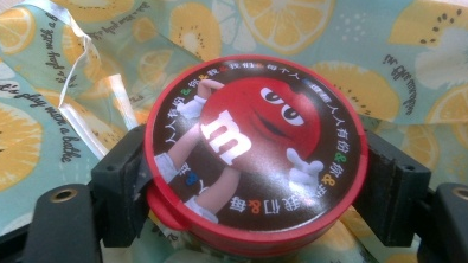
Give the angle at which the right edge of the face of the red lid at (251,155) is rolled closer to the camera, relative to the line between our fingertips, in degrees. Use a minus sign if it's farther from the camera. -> 0
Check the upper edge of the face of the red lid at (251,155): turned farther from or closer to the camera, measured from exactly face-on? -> Farther
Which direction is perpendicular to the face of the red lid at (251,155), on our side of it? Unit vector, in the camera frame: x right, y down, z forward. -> [0.05, -0.50, -0.87]
